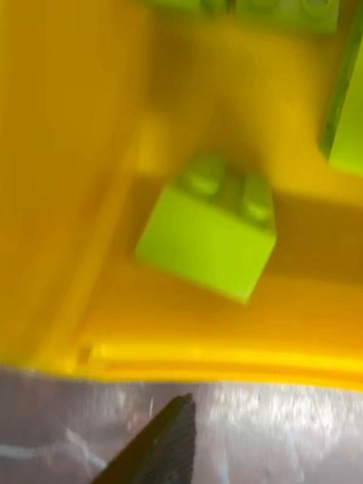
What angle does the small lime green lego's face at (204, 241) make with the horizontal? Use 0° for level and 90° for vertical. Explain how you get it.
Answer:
Normal (right, down, forward): [-0.17, 0.30, -0.94]
Up: [-0.17, 0.33, -0.93]
Result: 2°
